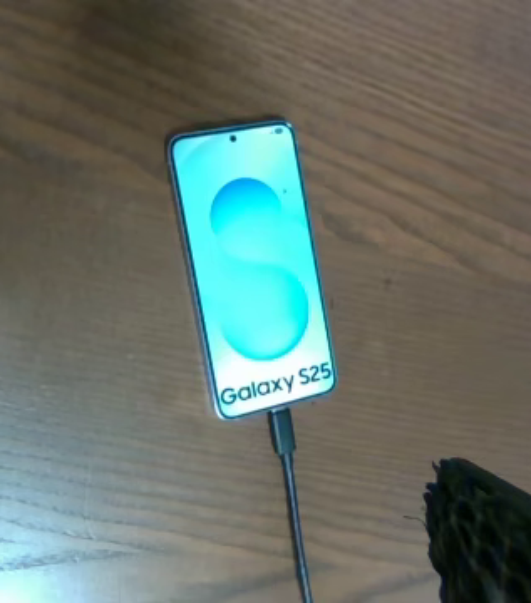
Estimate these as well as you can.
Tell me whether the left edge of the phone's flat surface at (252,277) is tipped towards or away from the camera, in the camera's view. Towards
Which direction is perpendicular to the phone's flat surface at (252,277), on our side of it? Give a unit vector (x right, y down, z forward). x=0.43, y=0.02, z=-0.90
